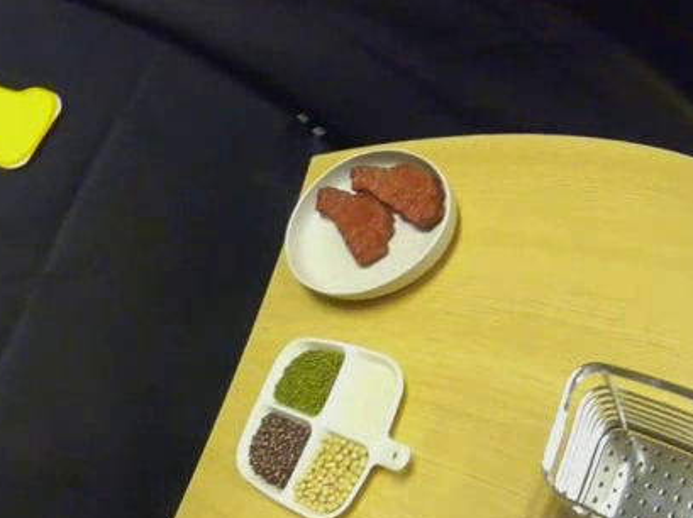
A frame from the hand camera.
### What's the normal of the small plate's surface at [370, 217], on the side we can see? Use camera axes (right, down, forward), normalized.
(-0.66, -0.36, -0.66)

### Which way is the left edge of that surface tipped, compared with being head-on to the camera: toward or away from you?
Away from me.

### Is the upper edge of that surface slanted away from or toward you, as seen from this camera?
Away from me.

